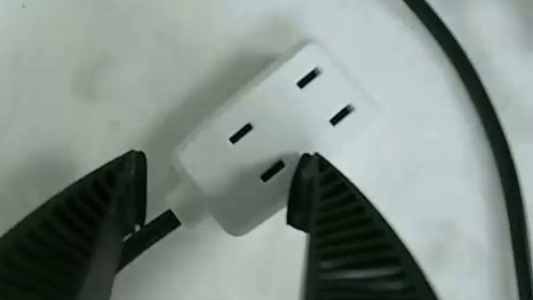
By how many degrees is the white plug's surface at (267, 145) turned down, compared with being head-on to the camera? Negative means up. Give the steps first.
Normal (right, down, forward): (0.12, -0.04, -0.99)
Result: -3
